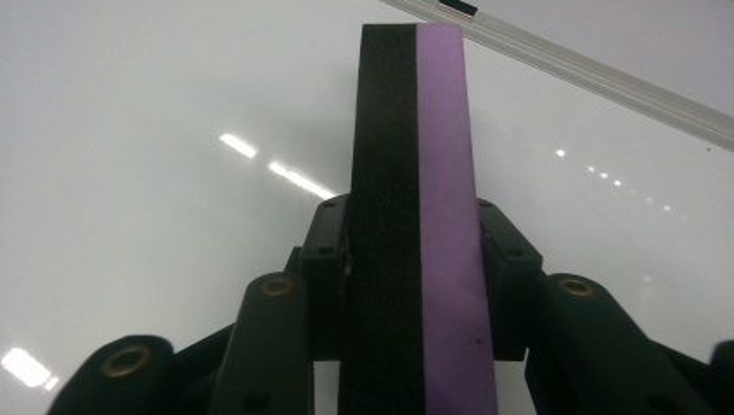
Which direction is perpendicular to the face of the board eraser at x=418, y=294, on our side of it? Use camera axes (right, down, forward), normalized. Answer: [0.01, -0.46, -0.89]
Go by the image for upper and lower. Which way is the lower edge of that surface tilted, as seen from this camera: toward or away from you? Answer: Toward me
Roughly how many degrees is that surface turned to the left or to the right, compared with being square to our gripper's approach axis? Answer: 0 degrees
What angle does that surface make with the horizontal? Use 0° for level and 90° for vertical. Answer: 5 degrees
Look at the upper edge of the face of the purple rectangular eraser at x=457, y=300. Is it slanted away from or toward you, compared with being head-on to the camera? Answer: Away from me
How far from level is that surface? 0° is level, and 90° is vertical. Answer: 4 degrees
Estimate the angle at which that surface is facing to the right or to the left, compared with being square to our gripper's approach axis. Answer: To the right by 1 degree
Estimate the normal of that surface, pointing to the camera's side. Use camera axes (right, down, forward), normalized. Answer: [0.02, -0.46, -0.89]
